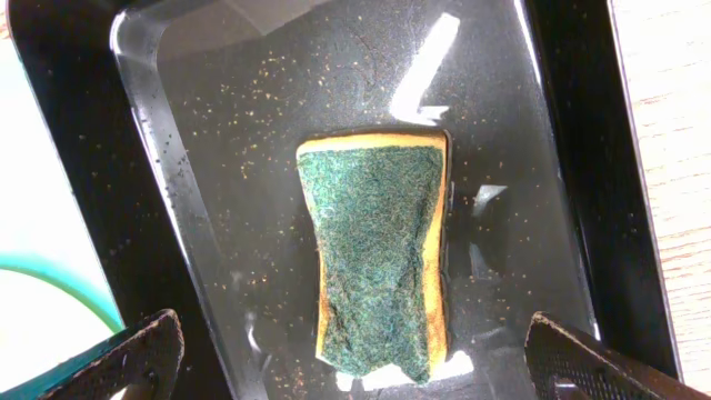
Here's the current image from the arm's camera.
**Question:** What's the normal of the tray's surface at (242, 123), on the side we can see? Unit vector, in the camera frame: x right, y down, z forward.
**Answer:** (-0.16, 0.17, -0.97)

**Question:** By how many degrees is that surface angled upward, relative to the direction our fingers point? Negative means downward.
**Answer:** 14

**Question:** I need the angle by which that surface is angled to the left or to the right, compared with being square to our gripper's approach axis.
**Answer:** 10 degrees to the left

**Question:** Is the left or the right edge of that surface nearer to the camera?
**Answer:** the right edge

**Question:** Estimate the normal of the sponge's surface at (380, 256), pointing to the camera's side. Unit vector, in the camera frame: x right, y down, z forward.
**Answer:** (-0.08, 0.21, -0.98)

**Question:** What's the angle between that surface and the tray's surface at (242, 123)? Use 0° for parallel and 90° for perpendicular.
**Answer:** 5 degrees

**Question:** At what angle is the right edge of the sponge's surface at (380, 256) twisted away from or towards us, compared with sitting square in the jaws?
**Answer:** 5 degrees towards us

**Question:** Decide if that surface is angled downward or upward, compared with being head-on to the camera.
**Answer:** downward

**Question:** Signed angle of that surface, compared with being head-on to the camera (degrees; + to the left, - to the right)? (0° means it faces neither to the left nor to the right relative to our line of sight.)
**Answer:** 1

